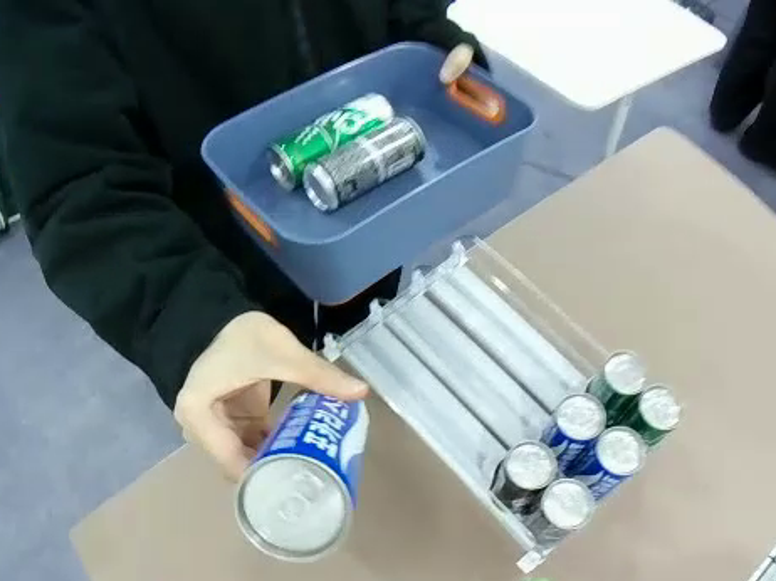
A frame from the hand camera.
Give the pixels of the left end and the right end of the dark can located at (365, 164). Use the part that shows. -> (308, 197) and (422, 132)
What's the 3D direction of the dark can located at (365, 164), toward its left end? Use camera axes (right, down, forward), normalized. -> x=-0.77, y=0.53, z=-0.35
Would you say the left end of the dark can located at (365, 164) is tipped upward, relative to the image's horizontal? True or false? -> false
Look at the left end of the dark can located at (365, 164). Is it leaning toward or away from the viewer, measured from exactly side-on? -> toward the viewer
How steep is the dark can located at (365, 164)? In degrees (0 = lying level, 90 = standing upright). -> 1°
